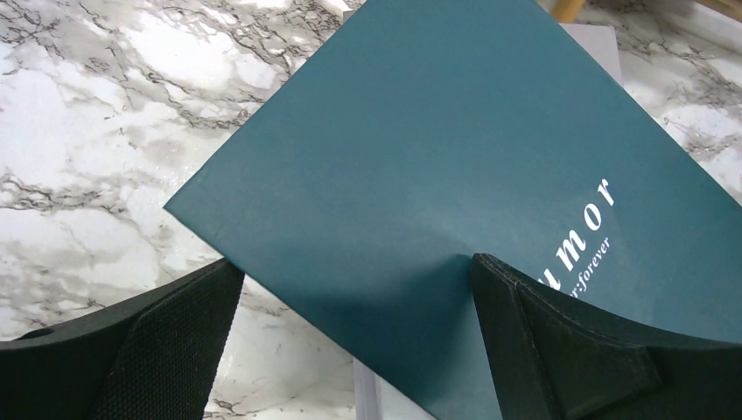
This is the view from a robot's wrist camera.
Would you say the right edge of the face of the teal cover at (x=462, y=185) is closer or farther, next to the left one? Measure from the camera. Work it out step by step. Normal (right, down, forward): [0.23, -0.12, -0.97]
Result: Farther.
